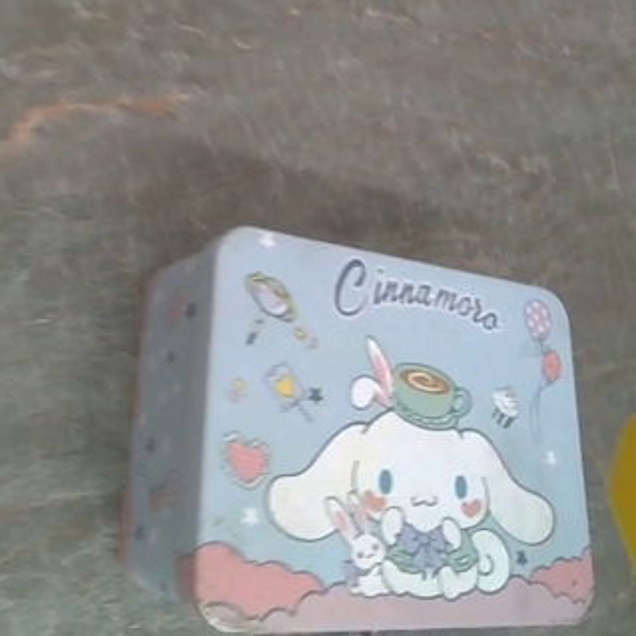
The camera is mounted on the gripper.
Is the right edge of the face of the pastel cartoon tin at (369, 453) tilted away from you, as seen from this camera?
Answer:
yes
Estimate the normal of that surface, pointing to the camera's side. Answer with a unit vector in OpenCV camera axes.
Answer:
[0.56, -0.13, -0.82]
